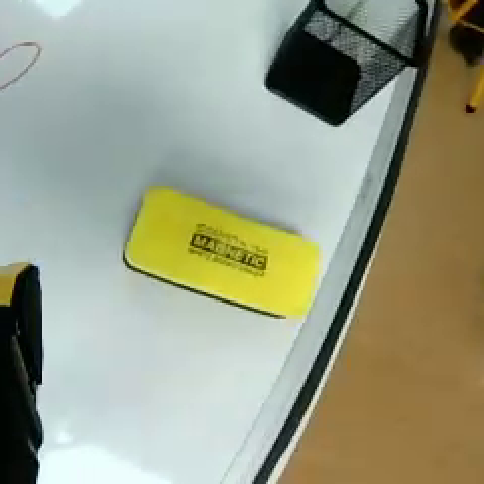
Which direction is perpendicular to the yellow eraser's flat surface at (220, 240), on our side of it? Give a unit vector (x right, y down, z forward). [0.31, -0.18, -0.93]
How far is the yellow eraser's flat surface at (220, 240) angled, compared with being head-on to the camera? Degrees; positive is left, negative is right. -16
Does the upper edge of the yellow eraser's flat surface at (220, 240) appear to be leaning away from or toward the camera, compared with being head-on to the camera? Away from the camera
